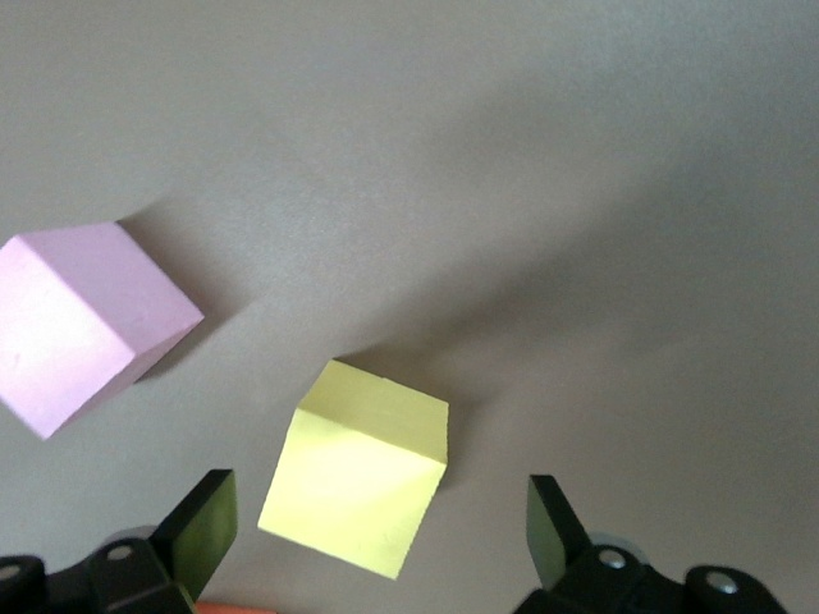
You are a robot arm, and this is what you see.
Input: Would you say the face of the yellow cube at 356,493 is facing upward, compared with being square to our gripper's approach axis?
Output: No
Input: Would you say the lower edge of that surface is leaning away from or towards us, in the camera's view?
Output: Away
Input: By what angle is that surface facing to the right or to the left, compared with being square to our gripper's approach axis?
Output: Left by 3 degrees
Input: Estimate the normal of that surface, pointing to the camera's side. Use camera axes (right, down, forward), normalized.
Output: (-0.06, 0.23, -0.97)
